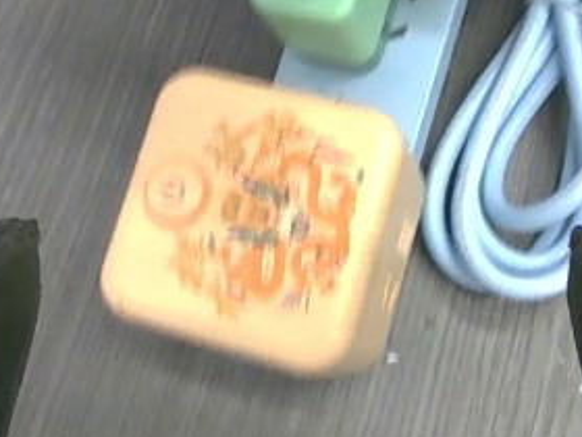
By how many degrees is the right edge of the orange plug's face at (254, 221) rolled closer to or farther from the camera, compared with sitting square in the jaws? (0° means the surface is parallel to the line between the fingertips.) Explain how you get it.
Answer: Normal (right, down, forward): x=-0.19, y=-0.14, z=-0.97
Line between the fingertips: x=1.00, y=0.00, z=-0.03
Result: Closer by 10°
